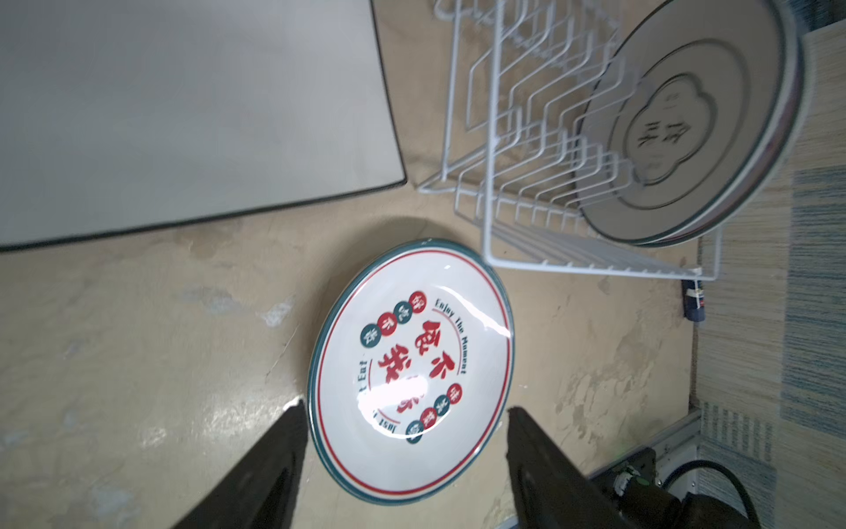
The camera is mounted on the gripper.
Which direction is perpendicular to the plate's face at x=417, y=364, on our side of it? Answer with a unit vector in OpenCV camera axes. [0.54, 0.06, -0.84]
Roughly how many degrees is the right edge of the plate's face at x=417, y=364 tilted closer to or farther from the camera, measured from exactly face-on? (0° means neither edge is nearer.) 34 deg farther
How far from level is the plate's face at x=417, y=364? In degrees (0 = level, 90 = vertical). 2 deg
